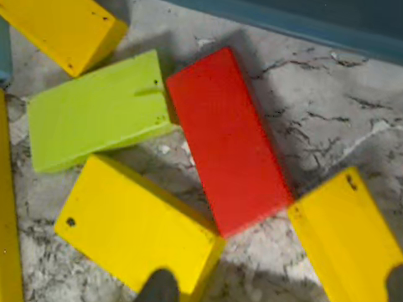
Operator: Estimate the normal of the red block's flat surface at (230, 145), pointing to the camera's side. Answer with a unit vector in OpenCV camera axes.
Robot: (-0.37, -0.06, -0.93)
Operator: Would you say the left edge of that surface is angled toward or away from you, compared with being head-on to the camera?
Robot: away
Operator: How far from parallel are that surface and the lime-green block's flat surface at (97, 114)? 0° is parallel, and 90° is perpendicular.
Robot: 0 degrees
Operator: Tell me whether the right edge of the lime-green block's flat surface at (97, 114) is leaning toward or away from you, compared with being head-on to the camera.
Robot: toward
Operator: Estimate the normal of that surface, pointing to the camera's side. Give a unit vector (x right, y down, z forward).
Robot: (-0.38, -0.06, -0.92)
